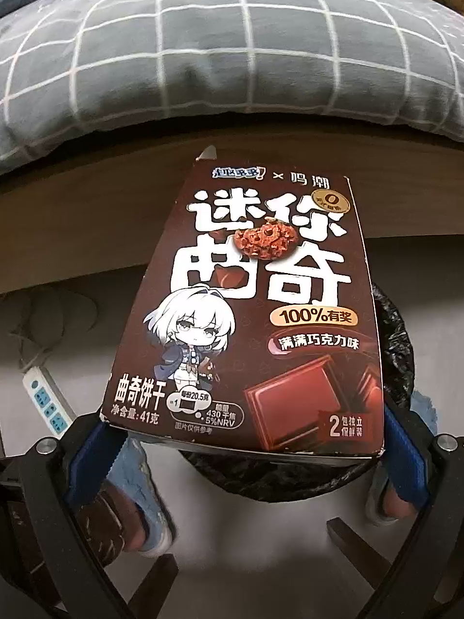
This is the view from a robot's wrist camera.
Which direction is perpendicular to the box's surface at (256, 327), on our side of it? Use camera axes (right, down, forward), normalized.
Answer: (-0.01, -0.55, -0.84)
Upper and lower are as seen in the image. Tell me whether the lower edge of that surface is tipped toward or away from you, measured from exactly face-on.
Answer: toward me
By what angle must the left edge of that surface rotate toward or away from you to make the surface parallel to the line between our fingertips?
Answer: turn it 1 degree away from me
